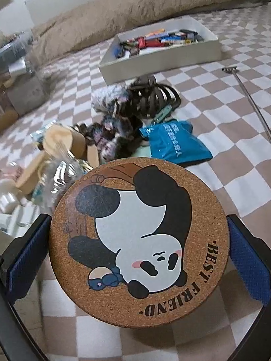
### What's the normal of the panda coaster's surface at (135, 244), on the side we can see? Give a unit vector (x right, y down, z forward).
(-0.05, -0.46, -0.89)

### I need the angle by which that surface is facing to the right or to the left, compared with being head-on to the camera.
3 degrees to the left

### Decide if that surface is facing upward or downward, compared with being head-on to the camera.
upward

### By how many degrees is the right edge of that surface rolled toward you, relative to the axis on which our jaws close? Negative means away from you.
2

